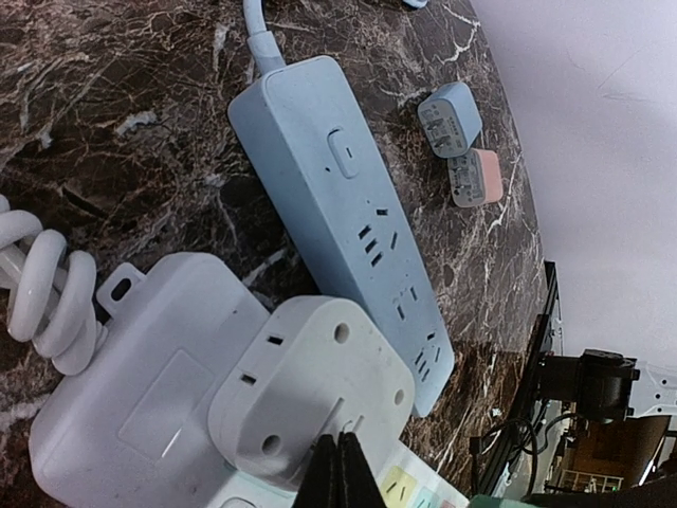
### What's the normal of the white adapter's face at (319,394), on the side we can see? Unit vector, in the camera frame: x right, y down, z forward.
x=0.70, y=-0.02, z=-0.72

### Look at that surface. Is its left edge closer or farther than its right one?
Closer.

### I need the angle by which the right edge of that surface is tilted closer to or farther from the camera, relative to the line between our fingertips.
Farther from the camera by 44°.

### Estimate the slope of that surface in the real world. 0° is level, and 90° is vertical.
2°.

